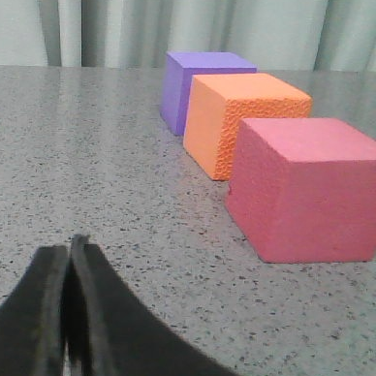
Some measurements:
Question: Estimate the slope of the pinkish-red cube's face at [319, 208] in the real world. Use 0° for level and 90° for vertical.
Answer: 89 degrees

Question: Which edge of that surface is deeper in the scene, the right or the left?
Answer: right

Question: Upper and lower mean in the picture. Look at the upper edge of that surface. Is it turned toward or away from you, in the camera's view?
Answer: toward

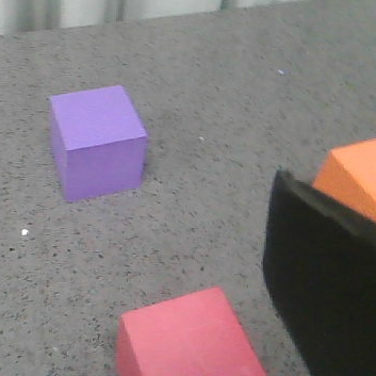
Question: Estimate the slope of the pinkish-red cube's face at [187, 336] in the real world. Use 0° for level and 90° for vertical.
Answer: 1 degree

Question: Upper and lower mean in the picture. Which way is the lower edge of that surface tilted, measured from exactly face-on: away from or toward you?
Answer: toward

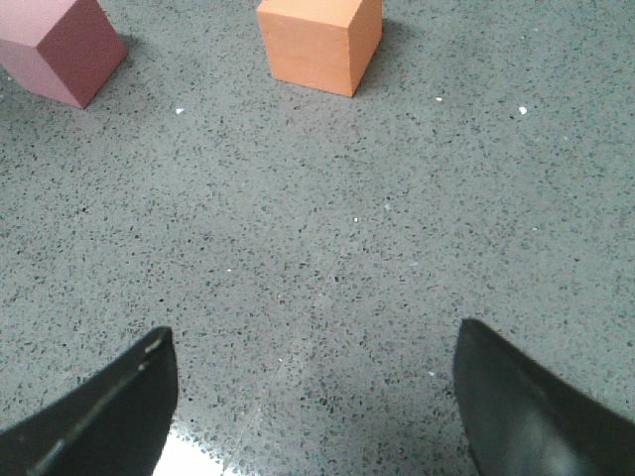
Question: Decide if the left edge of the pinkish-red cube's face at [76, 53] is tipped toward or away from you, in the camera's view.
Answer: toward

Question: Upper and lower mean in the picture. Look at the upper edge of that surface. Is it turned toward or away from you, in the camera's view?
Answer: toward

